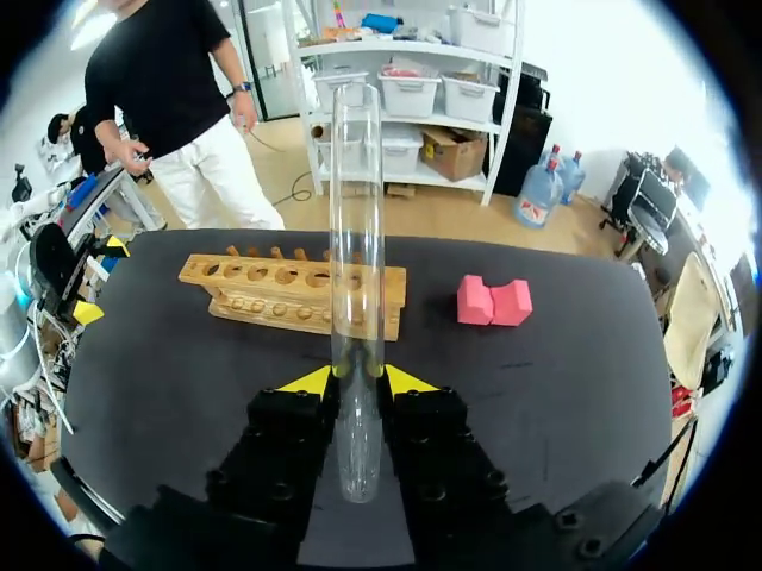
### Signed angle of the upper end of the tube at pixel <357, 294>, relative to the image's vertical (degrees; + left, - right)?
0

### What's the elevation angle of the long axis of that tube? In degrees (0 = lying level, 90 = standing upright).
34°

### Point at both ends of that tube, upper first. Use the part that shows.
<359, 85> and <360, 502>

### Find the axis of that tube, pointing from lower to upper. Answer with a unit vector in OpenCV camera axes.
[0.00, -1.00, -0.02]

